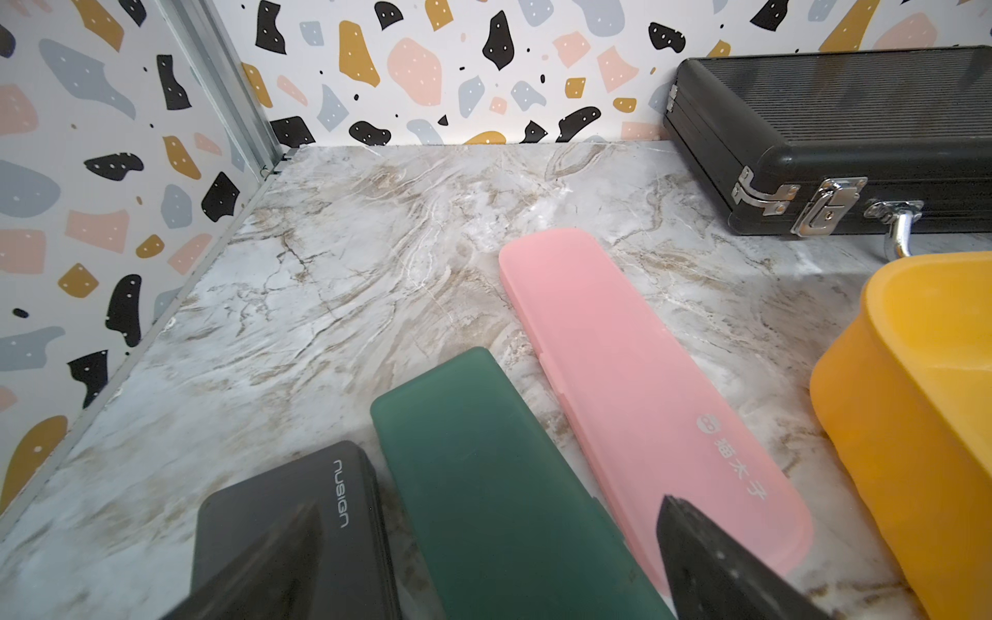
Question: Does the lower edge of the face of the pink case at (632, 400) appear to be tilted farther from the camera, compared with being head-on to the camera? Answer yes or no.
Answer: No.

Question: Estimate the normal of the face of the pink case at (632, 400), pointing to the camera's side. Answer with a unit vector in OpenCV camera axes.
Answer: (-0.12, -0.62, -0.78)

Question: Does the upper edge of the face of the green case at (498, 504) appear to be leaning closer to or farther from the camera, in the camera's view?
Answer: Farther.

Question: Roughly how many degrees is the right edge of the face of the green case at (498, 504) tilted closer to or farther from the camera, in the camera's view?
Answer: 0 degrees.

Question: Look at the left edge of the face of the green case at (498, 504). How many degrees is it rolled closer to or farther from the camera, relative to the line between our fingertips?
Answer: 1 degree farther.

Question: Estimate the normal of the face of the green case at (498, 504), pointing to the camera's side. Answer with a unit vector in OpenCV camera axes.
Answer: (-0.01, -0.68, -0.74)

